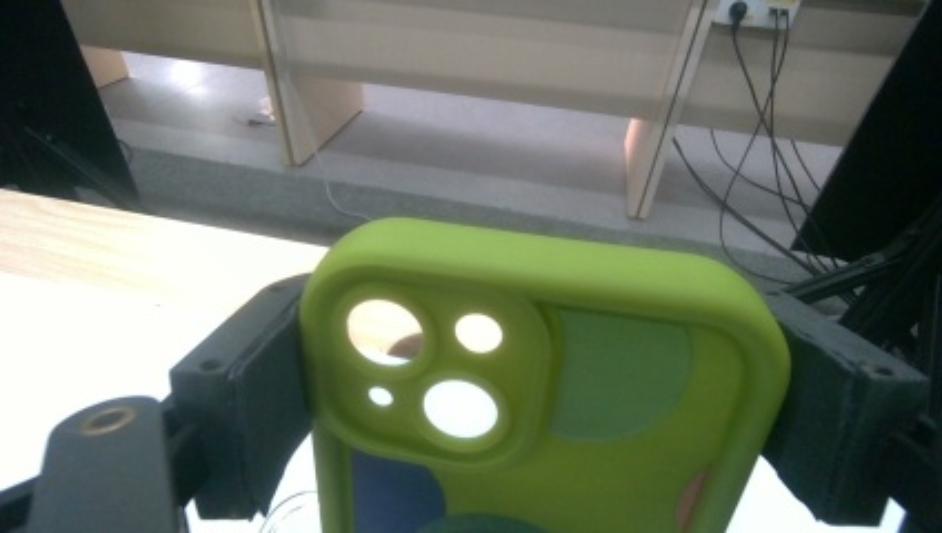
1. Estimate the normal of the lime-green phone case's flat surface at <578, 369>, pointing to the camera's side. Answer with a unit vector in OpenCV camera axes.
[-0.11, 0.36, -0.93]
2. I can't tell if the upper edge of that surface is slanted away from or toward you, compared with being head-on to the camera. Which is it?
Toward me.
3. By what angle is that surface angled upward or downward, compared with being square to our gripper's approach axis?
4 degrees downward.
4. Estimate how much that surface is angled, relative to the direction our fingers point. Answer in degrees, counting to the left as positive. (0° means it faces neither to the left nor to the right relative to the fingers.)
7
